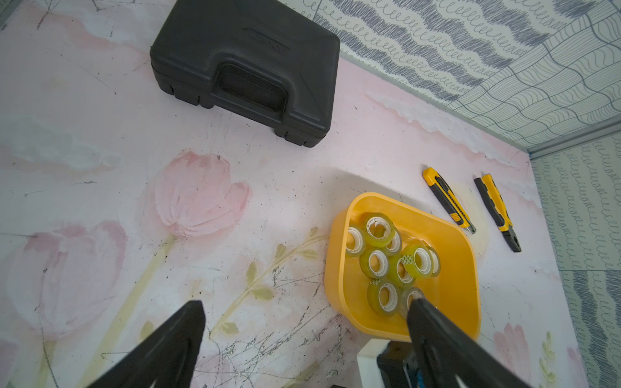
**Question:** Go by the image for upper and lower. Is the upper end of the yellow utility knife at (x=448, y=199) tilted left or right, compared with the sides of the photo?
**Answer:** left

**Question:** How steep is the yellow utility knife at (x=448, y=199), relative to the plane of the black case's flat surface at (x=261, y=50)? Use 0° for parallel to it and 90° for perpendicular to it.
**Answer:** 0 degrees

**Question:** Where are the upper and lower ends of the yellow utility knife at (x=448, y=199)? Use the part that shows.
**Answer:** (x=427, y=168) and (x=472, y=234)

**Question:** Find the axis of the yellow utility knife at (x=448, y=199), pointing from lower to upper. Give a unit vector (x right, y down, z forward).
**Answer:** (-0.59, -0.80, -0.04)

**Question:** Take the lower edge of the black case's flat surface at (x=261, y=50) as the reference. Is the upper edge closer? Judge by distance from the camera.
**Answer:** no

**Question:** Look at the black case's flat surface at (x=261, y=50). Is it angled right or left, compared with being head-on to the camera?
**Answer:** right

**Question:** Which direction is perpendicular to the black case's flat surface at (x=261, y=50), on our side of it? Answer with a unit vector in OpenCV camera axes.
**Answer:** (0.40, -0.25, -0.88)

